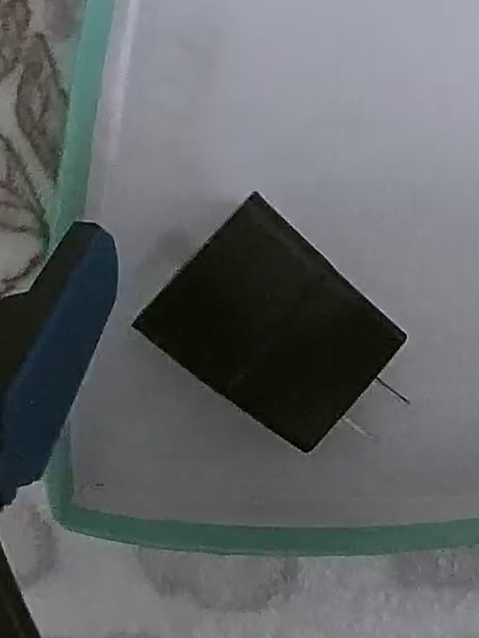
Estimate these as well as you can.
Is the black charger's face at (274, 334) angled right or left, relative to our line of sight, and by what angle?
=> Right by 8 degrees
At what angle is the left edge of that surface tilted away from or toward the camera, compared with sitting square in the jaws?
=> Toward by 10 degrees
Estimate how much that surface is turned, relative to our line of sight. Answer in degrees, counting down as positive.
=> 6
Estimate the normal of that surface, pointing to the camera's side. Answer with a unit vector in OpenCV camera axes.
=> (0.08, 0.09, -0.99)
